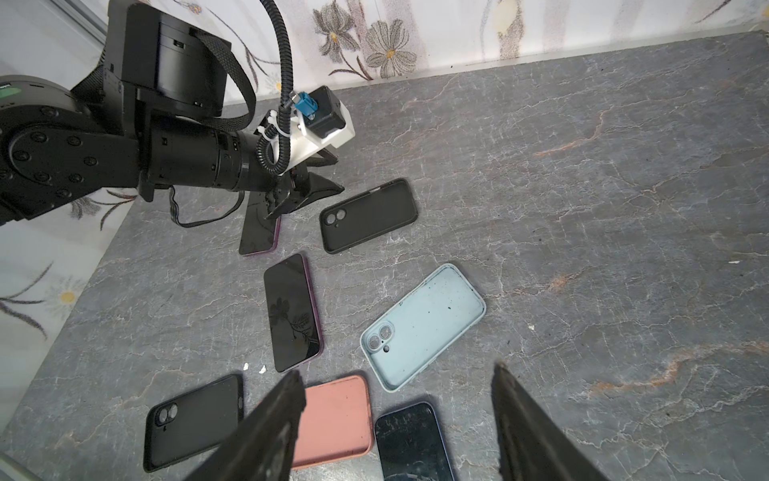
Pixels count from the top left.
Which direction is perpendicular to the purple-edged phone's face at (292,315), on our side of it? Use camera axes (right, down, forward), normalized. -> x=-0.34, y=-0.35, z=-0.87
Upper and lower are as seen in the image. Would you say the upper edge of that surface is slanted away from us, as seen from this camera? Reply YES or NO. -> YES
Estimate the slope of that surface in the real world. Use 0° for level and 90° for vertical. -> 2°
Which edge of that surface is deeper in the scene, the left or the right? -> Left
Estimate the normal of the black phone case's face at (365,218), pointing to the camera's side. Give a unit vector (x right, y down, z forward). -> x=-0.32, y=-0.38, z=-0.87
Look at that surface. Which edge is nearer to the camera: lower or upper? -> Lower
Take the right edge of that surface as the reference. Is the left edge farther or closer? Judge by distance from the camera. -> Farther
